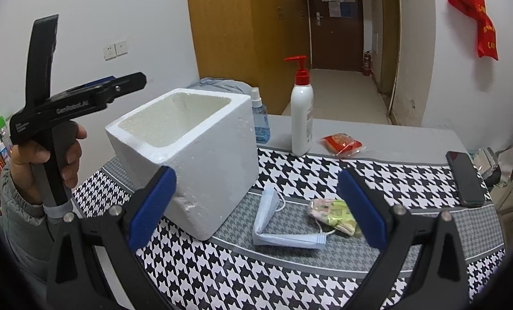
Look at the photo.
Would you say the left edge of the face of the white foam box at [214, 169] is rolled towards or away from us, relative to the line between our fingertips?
Towards
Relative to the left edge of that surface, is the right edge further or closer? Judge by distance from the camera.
Further
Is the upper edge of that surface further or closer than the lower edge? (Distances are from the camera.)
Closer
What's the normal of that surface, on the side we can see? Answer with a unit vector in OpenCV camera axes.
(0.87, 0.23, -0.43)
